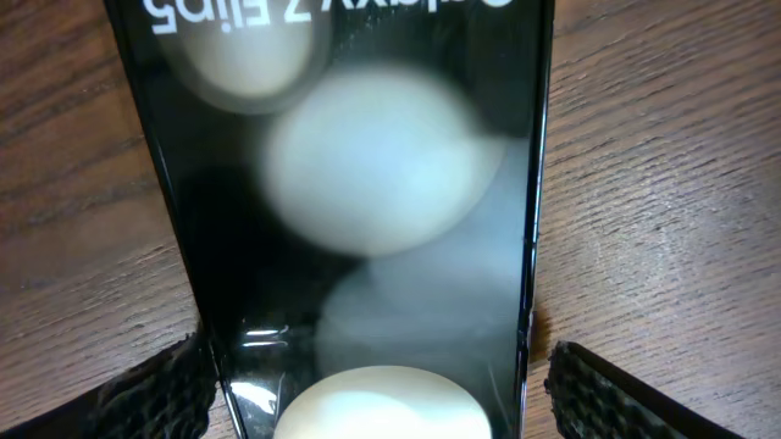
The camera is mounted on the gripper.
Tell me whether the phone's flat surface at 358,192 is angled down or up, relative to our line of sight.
down

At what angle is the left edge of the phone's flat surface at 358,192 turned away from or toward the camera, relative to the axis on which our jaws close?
toward the camera by 3 deg

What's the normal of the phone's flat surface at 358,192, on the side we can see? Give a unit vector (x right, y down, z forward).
[0.04, 0.33, -0.94]

